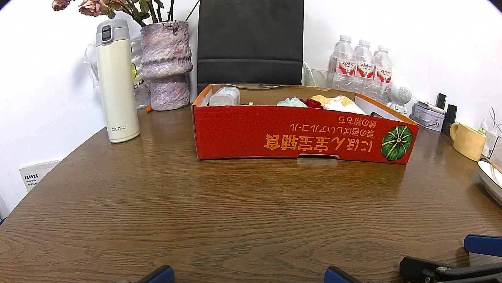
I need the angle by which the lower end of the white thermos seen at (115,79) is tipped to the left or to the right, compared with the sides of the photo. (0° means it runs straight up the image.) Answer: right by 4°
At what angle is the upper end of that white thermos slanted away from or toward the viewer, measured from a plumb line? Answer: toward by 1°
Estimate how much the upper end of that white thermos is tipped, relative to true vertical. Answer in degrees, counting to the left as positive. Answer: -3
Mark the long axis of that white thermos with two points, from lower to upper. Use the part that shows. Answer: (123,142) and (114,17)
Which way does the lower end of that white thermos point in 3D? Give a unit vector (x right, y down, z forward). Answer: (-0.06, 0.93, 0.35)
